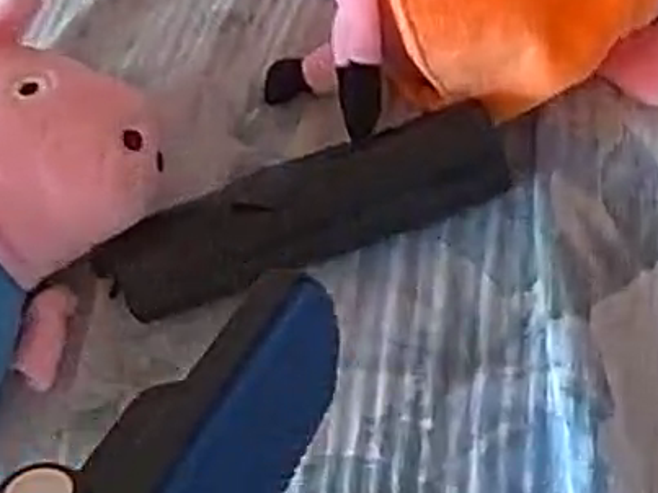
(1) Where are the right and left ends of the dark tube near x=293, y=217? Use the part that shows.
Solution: x=522, y=131 and x=65, y=301
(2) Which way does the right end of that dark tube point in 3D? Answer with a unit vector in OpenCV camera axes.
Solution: (0.93, -0.36, -0.08)
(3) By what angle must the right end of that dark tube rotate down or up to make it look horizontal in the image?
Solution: Turn it 20° down.
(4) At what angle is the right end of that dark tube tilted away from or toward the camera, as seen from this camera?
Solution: 6° toward.
